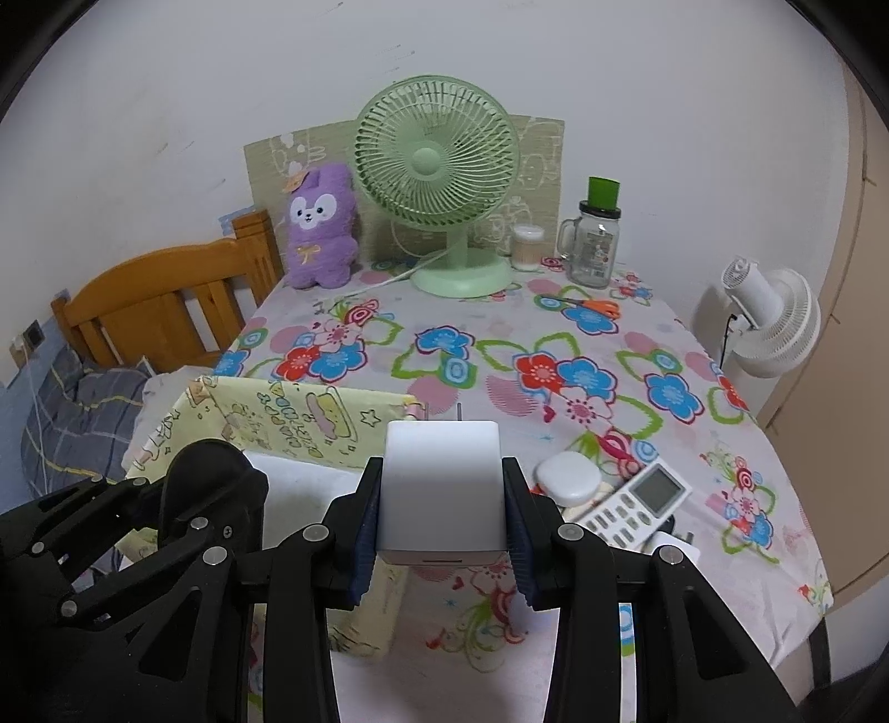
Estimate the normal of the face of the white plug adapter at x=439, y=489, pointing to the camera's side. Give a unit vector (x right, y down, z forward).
[-0.05, -0.65, -0.76]

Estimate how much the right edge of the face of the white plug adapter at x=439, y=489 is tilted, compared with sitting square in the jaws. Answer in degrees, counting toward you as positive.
4

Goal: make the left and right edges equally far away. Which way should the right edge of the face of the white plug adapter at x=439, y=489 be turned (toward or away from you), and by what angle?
Turn it away from me by 4 degrees

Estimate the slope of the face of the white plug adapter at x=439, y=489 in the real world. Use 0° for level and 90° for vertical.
11 degrees

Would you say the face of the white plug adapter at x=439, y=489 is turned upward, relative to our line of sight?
Yes

